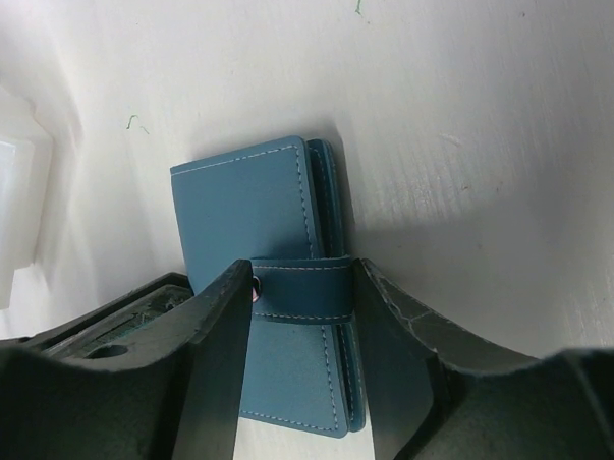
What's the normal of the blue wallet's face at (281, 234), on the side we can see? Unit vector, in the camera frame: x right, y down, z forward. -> x=-0.55, y=0.12, z=-0.83
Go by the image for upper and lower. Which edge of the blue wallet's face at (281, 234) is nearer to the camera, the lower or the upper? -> upper
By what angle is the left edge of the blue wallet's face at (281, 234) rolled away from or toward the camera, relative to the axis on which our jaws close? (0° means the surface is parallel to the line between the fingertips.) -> away by 33°
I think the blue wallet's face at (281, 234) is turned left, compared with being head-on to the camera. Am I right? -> yep
